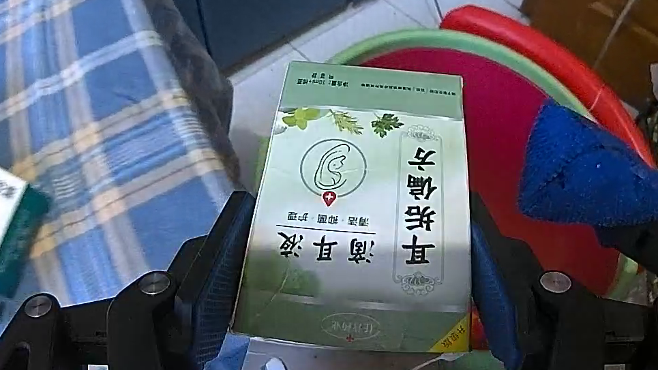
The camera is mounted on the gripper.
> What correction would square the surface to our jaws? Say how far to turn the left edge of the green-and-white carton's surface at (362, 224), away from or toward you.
0°
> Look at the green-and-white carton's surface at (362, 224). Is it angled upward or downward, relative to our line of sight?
up
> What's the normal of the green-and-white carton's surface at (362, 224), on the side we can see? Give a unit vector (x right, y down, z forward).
[-0.05, -0.40, -0.91]
